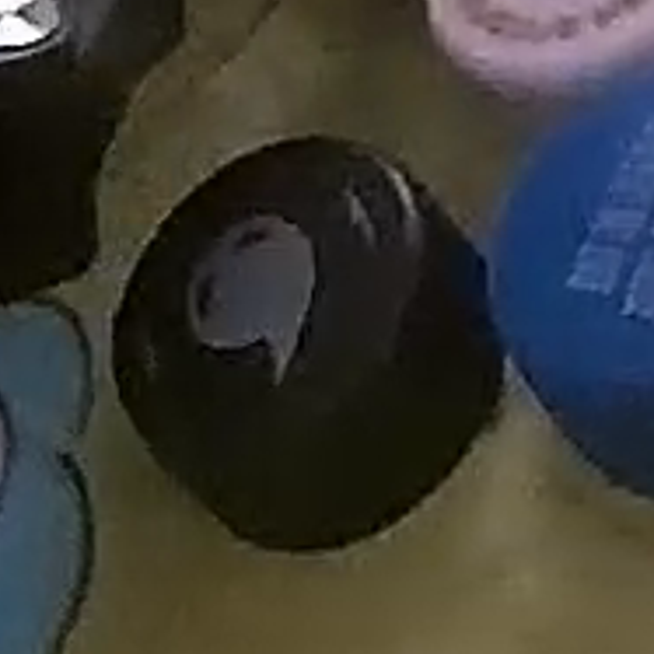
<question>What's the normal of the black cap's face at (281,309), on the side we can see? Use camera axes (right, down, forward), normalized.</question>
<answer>[-0.52, -0.49, -0.70]</answer>
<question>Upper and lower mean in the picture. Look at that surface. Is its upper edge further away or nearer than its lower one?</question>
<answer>Further away.</answer>
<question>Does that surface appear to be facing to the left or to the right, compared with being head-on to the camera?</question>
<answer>Left.</answer>
